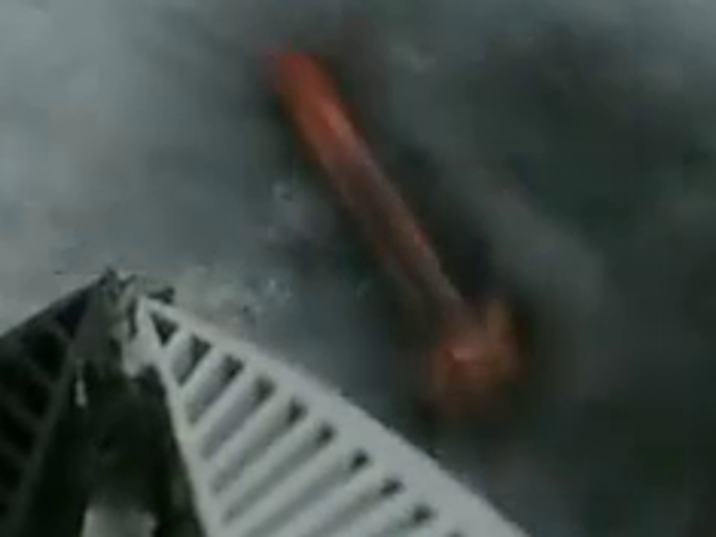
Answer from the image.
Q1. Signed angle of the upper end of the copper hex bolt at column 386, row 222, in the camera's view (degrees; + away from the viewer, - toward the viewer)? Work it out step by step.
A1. Ends: upper column 281, row 55; lower column 497, row 397
Axis, lower to upper (right, down, forward): (-0.44, -0.75, 0.50)
Result: 32

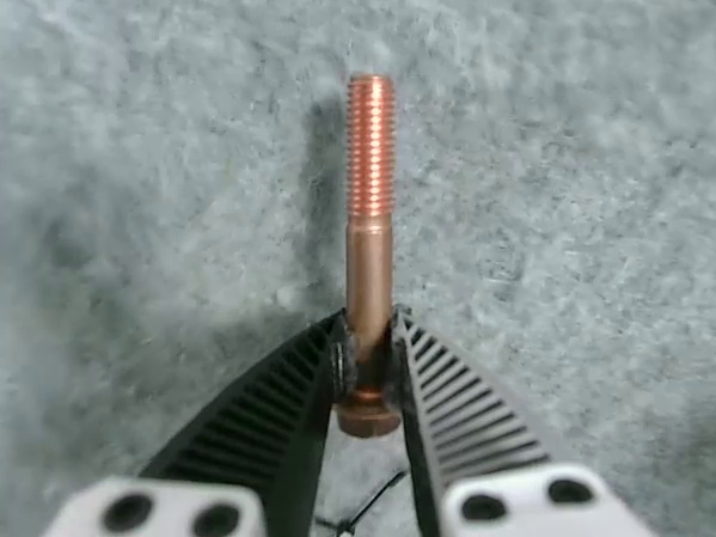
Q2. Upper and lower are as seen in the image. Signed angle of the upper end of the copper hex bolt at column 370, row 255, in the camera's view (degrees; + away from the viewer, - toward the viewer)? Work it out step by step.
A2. Ends: upper column 371, row 74; lower column 369, row 437
Axis, lower to upper (right, down, forward): (0.00, -0.99, -0.16)
Result: -9

